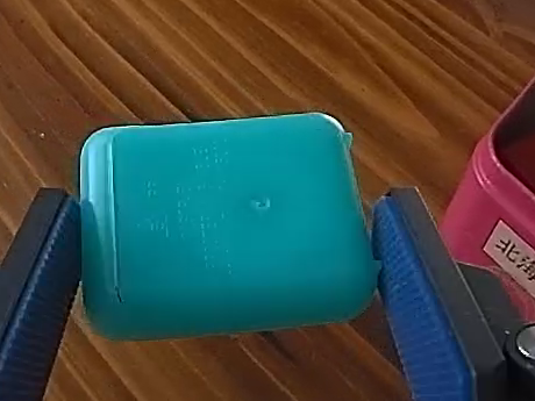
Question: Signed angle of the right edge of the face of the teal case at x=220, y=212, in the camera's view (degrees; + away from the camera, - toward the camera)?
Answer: 1

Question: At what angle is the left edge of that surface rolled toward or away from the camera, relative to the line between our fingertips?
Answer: 0 deg

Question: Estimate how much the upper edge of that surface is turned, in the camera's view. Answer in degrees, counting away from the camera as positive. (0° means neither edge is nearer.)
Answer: 21

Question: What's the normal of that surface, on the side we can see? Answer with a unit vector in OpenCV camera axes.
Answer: (0.07, -0.37, -0.93)

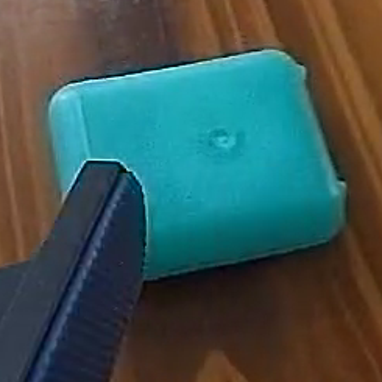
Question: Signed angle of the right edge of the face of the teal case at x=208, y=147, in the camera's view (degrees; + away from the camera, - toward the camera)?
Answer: 1

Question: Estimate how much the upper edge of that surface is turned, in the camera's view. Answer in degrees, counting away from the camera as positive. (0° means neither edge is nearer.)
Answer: 28

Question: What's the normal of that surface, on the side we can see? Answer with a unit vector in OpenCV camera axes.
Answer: (0.01, -0.42, -0.91)

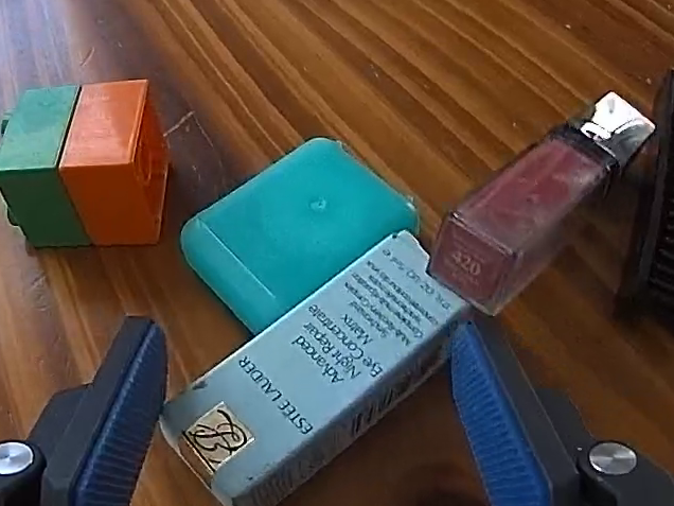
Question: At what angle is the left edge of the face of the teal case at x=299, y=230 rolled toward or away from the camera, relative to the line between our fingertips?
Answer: away by 3 deg

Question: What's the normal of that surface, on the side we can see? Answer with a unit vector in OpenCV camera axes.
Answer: (0.01, -0.55, -0.83)

